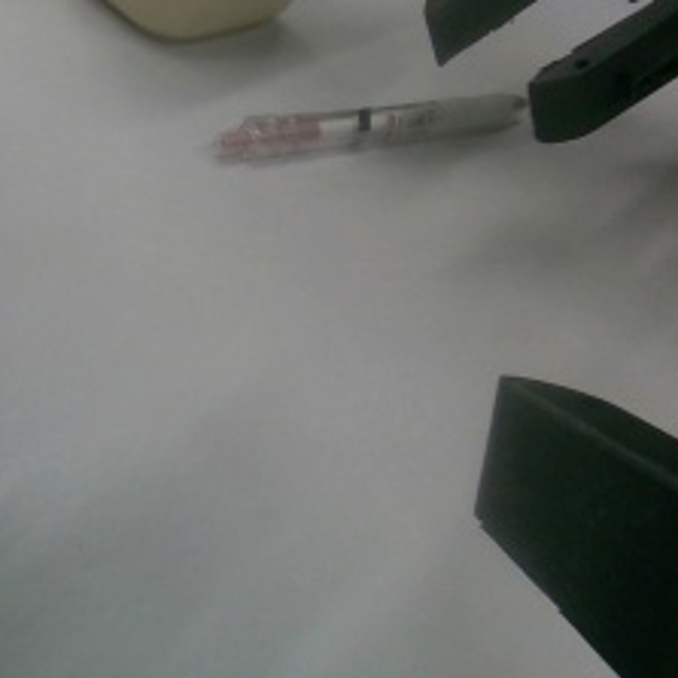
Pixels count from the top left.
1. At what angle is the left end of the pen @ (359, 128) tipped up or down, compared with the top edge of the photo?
6° down
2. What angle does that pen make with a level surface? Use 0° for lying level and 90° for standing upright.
2°
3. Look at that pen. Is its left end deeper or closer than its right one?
Closer
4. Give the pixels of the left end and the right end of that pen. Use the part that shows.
(214, 144) and (527, 109)
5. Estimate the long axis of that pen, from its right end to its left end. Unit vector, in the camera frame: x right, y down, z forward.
x=-0.77, y=0.19, z=-0.61
